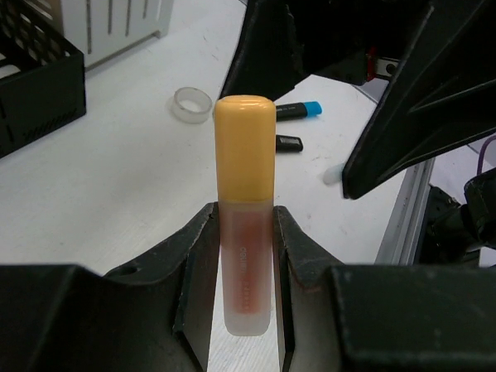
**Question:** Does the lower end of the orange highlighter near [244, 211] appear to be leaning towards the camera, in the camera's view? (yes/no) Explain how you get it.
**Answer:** Ends: lower [249, 335]; upper [240, 95]
Axis, upper to lower (right, down, forward): x=0.03, y=0.90, z=0.44
Result: no

